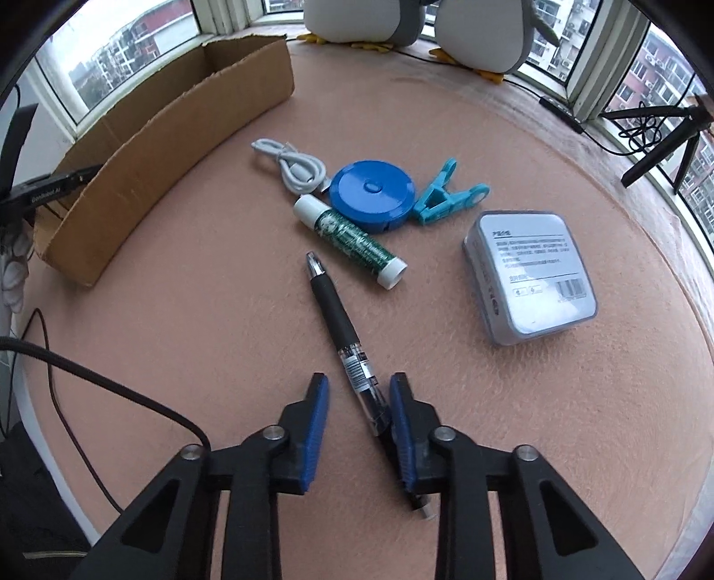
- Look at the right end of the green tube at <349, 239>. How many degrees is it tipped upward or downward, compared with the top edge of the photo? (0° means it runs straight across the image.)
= 36° downward
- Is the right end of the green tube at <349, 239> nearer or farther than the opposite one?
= nearer
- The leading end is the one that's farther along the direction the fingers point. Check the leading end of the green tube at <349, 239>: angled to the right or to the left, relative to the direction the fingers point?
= to the left
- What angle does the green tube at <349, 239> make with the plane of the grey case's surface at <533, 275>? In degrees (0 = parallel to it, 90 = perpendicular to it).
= 0°
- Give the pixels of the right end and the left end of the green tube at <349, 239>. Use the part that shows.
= <401, 278> and <295, 201>
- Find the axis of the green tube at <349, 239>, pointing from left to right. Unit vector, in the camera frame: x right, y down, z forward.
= [0.75, 0.61, -0.25]
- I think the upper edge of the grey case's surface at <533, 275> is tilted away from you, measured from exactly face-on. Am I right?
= yes
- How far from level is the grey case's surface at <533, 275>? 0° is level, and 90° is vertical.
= 1°
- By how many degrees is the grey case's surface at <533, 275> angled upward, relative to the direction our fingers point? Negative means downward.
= 31
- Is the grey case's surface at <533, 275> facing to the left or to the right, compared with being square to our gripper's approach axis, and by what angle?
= 2° to the left
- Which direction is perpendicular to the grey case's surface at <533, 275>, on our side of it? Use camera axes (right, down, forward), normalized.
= [-0.03, -0.34, -0.94]
